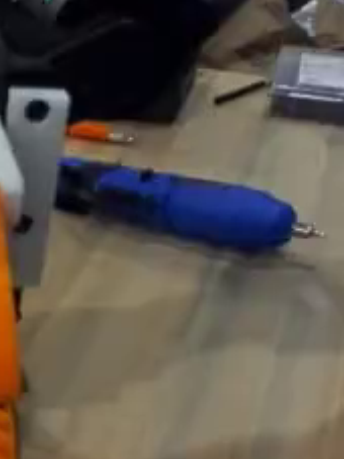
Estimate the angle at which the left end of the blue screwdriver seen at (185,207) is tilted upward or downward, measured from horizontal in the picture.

upward by 12°

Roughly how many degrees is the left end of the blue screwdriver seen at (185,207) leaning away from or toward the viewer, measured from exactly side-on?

away from the viewer by 14°

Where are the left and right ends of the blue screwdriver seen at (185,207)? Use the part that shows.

(57,179) and (322,236)

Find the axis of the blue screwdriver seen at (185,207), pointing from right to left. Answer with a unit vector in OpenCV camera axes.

(-0.94, -0.23, 0.24)

